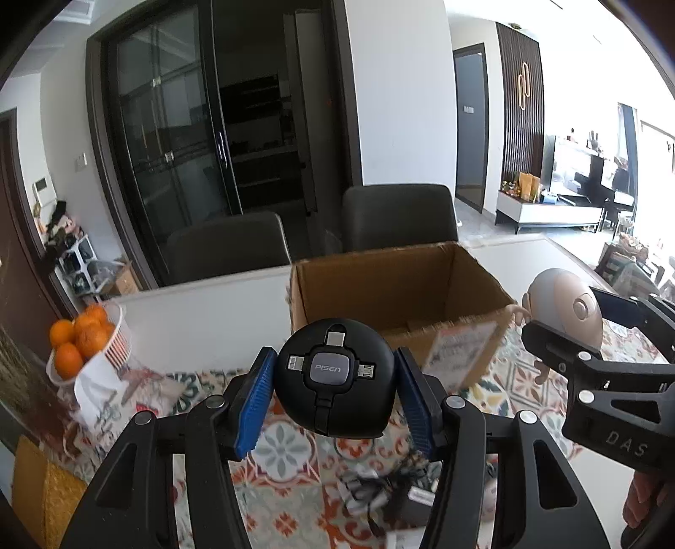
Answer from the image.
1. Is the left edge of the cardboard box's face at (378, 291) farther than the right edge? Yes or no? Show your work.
Normal (right, down, forward): (0.15, 0.54, -0.83)
Result: no
